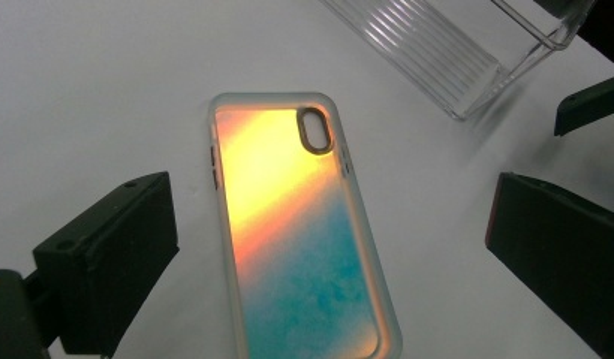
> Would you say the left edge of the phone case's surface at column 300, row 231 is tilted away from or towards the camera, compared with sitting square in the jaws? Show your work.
Normal (right, down, forward): x=0.29, y=-0.40, z=-0.87
Line between the fingertips: x=1.00, y=0.00, z=0.03
Result: towards
